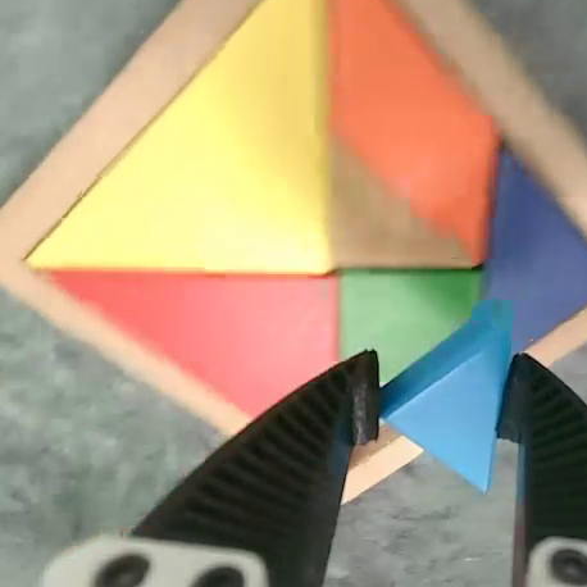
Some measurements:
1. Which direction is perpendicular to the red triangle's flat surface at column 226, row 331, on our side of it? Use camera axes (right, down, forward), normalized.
x=-0.17, y=0.56, z=-0.81
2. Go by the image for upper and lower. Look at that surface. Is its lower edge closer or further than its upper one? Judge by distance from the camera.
further
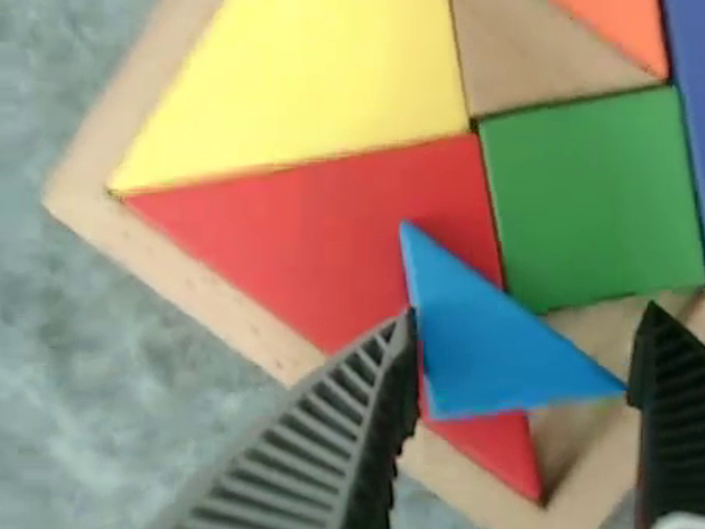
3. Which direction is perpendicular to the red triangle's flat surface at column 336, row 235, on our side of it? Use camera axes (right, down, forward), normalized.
x=-0.22, y=0.17, z=-0.96
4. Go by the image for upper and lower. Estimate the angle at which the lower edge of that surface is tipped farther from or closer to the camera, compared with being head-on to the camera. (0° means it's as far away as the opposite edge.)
8° farther
